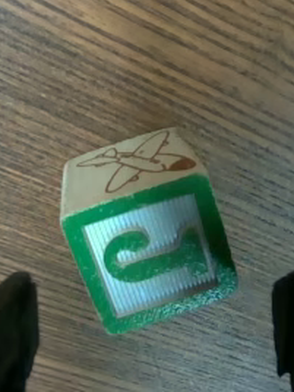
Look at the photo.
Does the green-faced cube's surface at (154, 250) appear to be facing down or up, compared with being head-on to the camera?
Down
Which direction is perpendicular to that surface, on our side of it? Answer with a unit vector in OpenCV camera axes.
[0.05, 0.38, -0.92]
